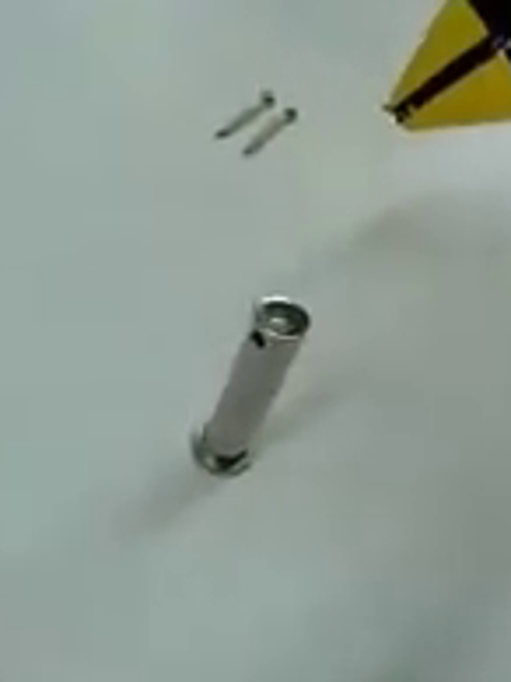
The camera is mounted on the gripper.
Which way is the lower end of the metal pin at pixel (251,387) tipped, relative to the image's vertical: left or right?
Left
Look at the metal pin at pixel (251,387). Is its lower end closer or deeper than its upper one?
Deeper
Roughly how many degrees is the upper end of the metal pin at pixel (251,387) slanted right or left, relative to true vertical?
Left by 1 deg
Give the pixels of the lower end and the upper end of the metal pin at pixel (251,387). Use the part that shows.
(211,473) and (289,300)
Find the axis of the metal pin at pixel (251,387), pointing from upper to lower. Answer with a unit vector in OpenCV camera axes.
(-0.26, 0.64, 0.73)
